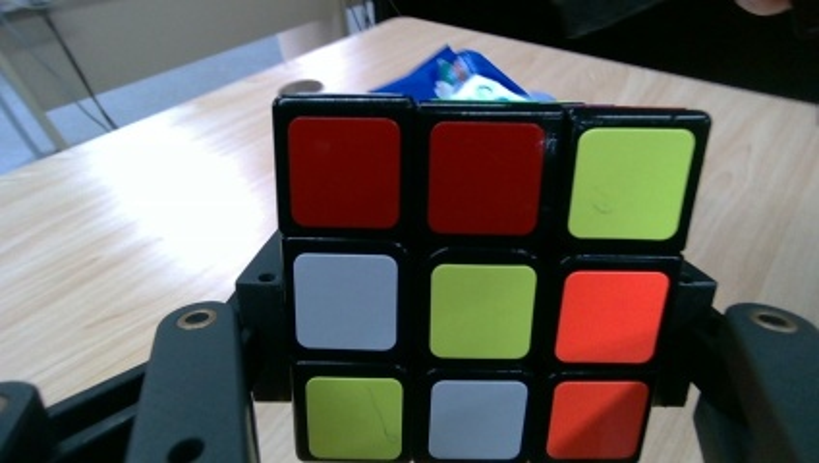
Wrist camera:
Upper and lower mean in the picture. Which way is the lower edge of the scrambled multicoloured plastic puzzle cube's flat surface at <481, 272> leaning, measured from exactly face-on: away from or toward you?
Away.
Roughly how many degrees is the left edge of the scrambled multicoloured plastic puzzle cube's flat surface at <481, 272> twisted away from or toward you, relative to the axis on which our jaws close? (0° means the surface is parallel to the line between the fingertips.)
Away by 2 degrees.
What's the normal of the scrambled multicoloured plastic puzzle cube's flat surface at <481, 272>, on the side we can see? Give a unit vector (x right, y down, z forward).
x=-0.03, y=0.26, z=-0.96
